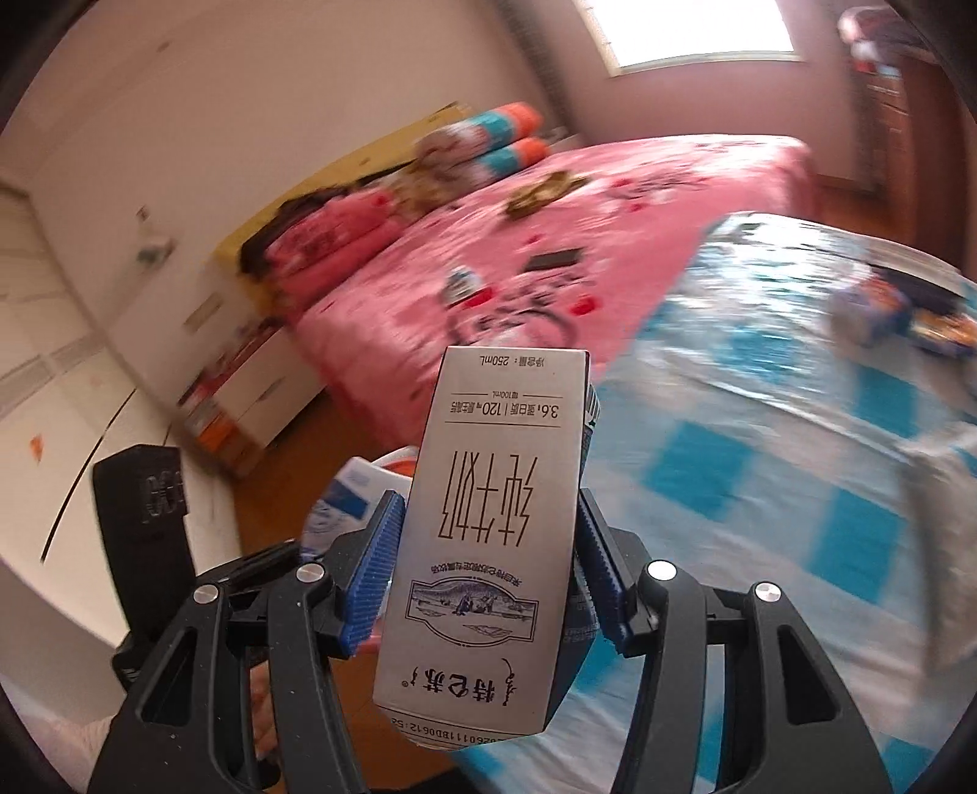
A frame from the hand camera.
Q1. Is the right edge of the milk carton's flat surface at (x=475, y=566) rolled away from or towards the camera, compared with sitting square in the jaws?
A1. Towards the camera

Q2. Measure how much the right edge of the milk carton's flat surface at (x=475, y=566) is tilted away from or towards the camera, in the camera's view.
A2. Towards the camera by 13°

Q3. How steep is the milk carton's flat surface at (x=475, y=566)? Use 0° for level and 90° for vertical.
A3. 21°

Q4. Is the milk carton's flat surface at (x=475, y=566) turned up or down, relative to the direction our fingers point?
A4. Up

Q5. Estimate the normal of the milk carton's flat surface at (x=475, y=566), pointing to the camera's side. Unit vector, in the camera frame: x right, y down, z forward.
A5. x=-0.19, y=-0.48, z=-0.86

